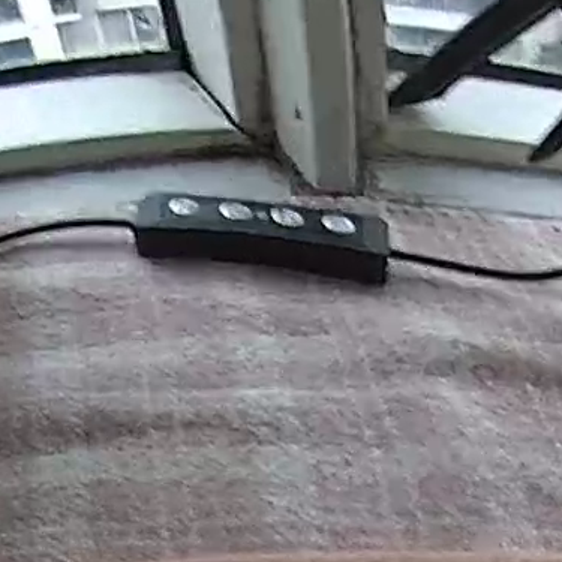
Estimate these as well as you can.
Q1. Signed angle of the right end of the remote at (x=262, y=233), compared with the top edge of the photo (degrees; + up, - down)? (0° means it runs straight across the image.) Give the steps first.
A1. Ends: right (x=389, y=253); left (x=134, y=222)
Result: -7

